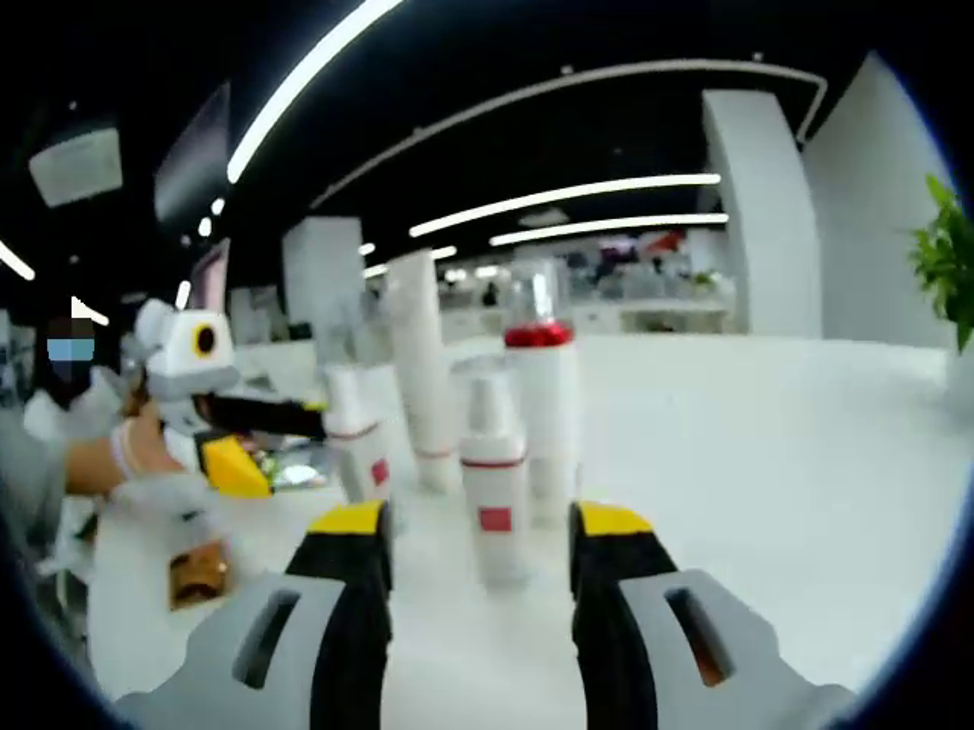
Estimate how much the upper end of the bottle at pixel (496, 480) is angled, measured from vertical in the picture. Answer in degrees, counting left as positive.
5

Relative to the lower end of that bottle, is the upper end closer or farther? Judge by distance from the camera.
Closer

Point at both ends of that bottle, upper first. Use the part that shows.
(487, 372) and (505, 586)

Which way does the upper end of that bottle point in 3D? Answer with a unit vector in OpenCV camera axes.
(-0.09, -0.99, -0.13)

